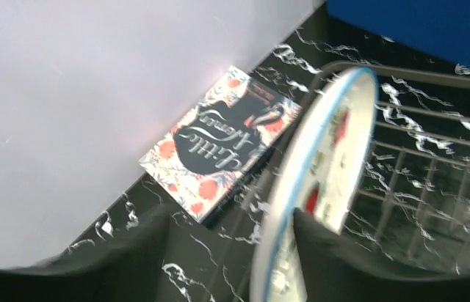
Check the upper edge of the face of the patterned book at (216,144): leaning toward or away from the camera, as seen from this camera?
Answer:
away
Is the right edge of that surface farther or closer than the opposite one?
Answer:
closer
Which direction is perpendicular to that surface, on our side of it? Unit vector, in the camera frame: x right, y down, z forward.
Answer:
[-0.24, -0.44, -0.87]
